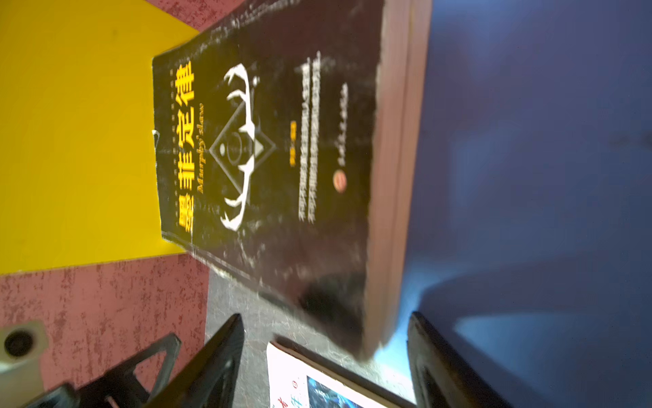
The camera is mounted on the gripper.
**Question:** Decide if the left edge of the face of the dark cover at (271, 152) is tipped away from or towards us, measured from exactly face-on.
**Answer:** Away

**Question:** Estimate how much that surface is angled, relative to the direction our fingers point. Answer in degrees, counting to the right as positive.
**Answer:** -42

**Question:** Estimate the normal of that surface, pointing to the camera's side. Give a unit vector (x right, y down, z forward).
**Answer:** (-0.61, 0.06, -0.79)

